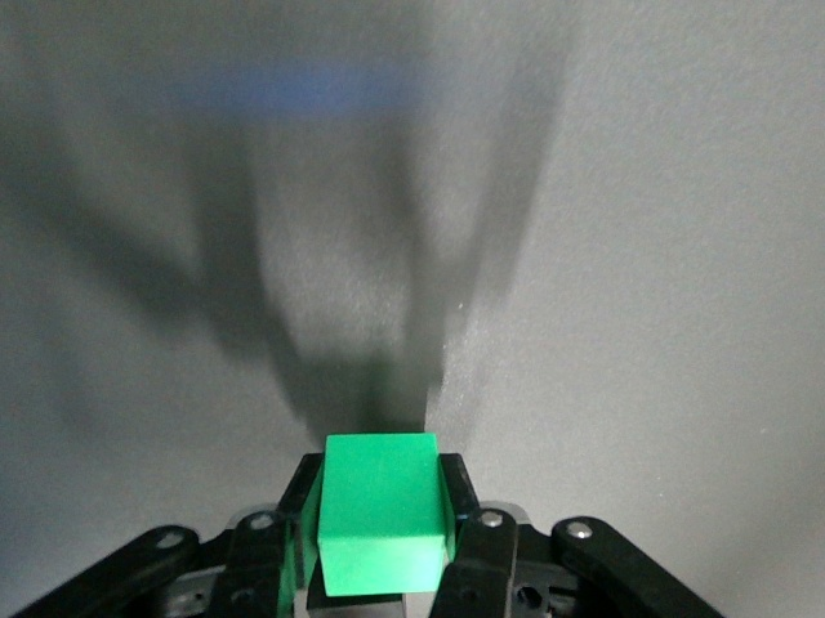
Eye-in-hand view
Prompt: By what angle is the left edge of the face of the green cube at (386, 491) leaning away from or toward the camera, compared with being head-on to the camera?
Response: 0°

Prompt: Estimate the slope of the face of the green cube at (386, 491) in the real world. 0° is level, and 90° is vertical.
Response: 86°

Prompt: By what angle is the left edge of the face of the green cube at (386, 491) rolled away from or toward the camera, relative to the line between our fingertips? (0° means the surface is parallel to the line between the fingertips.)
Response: 4° toward

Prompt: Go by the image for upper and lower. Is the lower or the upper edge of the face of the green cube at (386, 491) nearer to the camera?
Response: lower

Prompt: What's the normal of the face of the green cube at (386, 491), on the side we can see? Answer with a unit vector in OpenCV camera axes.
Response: x=0.04, y=-0.79, z=-0.61

